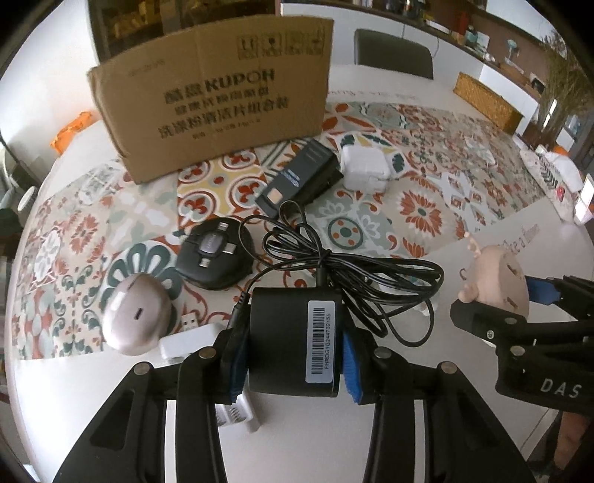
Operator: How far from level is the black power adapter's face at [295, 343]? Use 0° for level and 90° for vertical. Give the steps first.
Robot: Normal (right, down, forward): [-0.09, -0.35, -0.93]
Up: [0.03, -0.53, -0.85]
Result: 13 degrees
